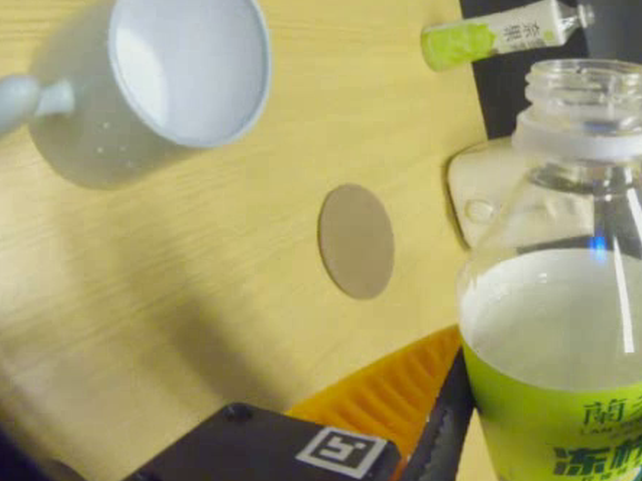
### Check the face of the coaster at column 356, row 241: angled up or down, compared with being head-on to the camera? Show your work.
Normal (right, down, forward): (0.75, -0.11, -0.65)
Result: up

